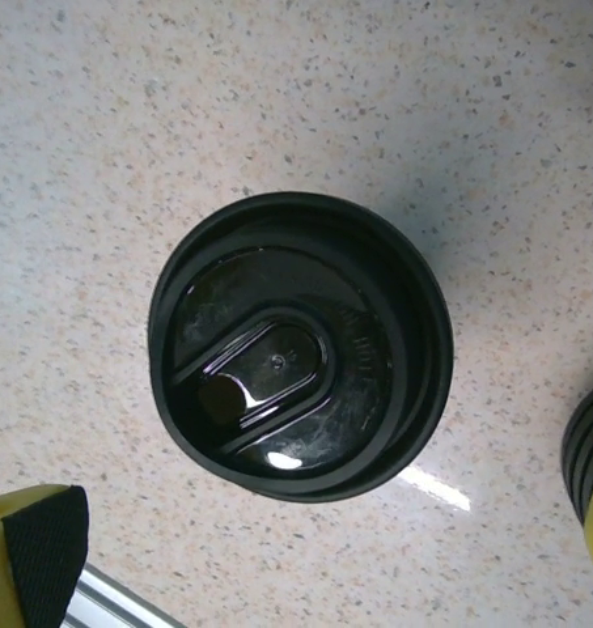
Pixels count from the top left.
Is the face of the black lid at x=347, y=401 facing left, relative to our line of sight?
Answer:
yes
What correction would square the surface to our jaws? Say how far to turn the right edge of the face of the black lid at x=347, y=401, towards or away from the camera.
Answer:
turn it 15° away from the camera
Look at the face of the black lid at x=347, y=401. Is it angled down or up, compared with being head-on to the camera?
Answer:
down
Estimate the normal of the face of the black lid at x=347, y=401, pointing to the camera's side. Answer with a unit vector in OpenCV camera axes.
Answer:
x=-0.33, y=0.12, z=-0.94
